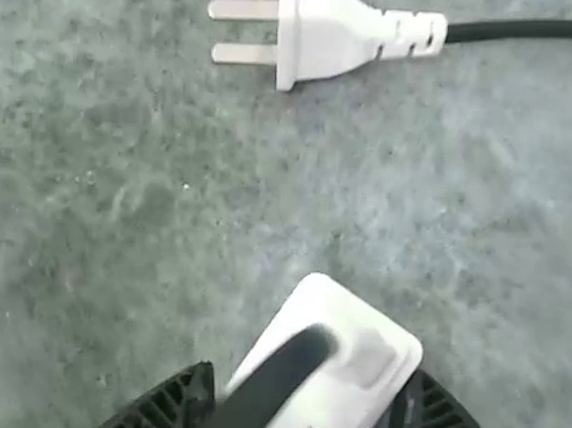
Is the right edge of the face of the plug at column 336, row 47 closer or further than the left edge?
further
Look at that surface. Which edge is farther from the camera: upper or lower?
lower
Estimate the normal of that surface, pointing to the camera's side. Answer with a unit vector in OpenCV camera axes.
[0.09, 0.44, -0.89]
